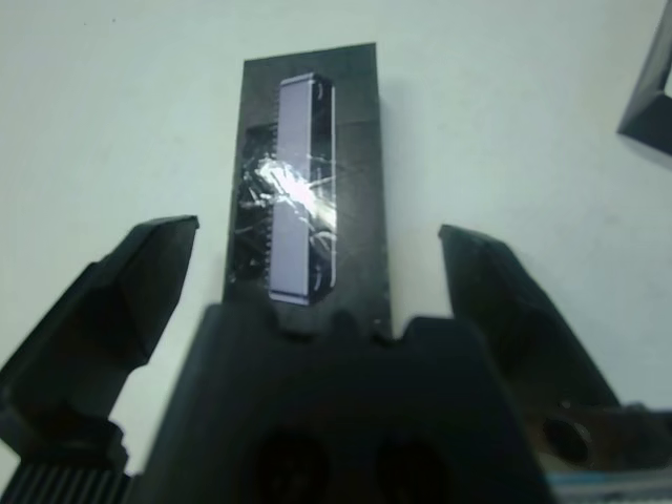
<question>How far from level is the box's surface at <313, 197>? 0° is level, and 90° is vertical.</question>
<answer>1 degree</answer>
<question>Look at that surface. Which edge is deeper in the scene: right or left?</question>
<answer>left</answer>
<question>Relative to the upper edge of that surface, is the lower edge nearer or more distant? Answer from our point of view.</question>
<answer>nearer</answer>
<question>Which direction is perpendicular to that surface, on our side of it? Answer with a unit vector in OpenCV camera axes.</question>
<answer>x=-0.12, y=-0.24, z=-0.96</answer>
